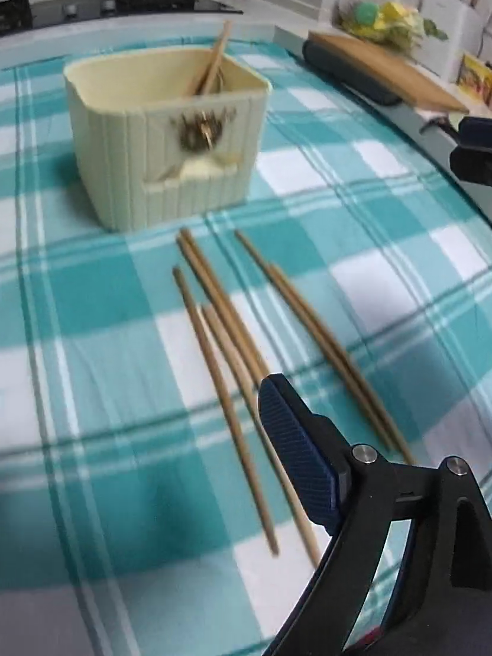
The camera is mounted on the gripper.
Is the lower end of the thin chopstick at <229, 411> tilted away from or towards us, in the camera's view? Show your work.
Ends: lower <276, 555>; upper <174, 266>
Axis, upper to lower (right, down, forward): [0.39, 0.84, -0.38]
Result: towards us
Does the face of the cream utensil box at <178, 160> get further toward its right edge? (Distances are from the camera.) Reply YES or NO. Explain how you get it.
Normal (right, down, forward): [0.48, 0.81, -0.32]
Result: YES
